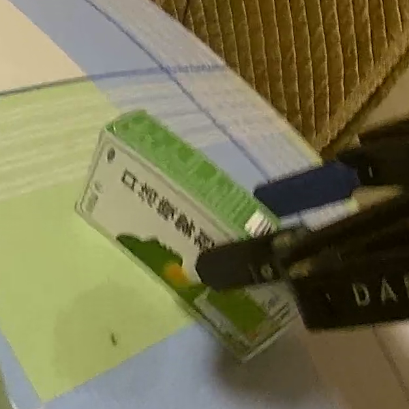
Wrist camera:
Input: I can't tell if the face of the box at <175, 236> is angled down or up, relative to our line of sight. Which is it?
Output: Down.
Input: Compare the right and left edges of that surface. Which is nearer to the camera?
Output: Right.
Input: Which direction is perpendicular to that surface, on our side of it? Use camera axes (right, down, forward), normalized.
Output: (-0.38, 0.41, -0.83)
